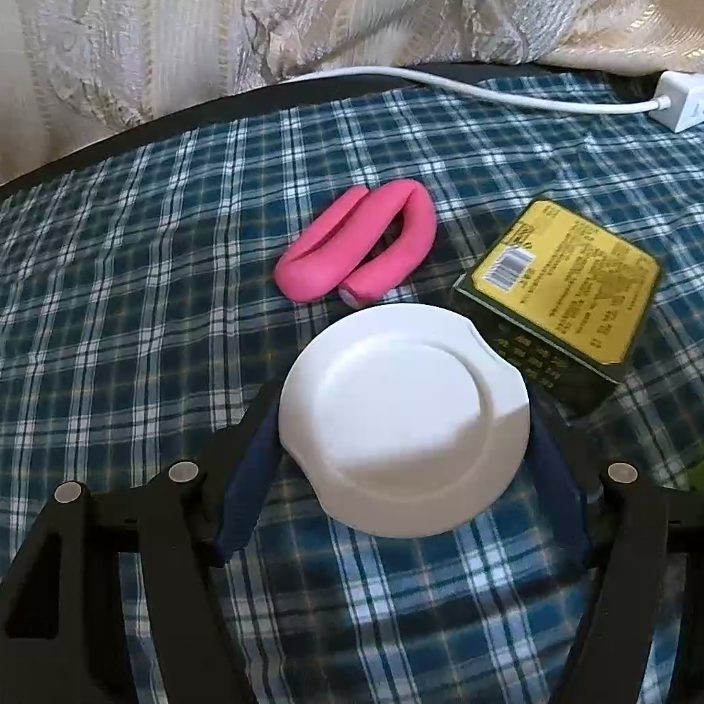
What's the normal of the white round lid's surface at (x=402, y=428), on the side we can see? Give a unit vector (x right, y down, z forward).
[-0.06, -0.42, -0.90]
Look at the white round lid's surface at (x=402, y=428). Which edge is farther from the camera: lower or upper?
the upper edge
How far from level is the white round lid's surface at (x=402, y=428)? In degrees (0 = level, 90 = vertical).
5°
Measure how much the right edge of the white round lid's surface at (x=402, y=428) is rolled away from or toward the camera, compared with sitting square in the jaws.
1° away from the camera
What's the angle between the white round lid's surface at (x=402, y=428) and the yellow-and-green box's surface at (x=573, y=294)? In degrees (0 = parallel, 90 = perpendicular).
4°
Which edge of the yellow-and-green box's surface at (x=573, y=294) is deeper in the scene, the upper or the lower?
the upper edge
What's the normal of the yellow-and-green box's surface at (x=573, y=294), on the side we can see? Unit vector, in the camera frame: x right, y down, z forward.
[-0.11, -0.46, -0.88]
